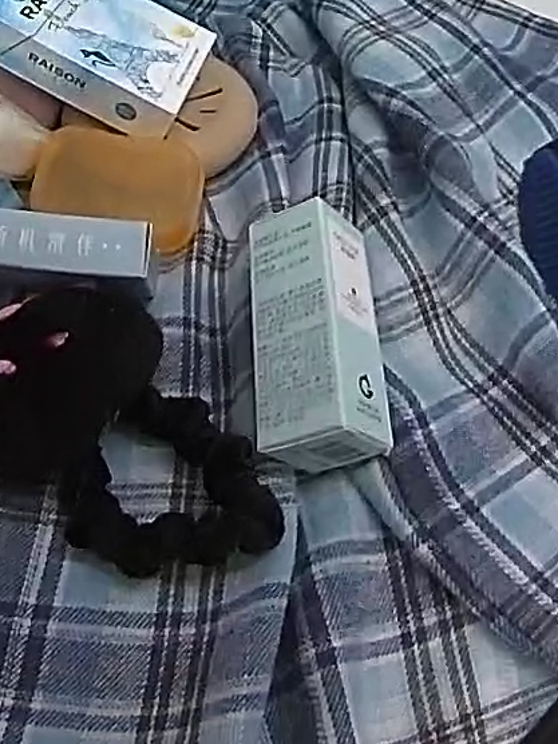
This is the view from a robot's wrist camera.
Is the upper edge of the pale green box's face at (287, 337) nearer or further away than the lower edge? Further away
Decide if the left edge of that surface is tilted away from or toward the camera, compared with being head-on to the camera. Away
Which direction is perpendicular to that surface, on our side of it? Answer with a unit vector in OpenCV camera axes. [-0.55, -0.34, -0.77]
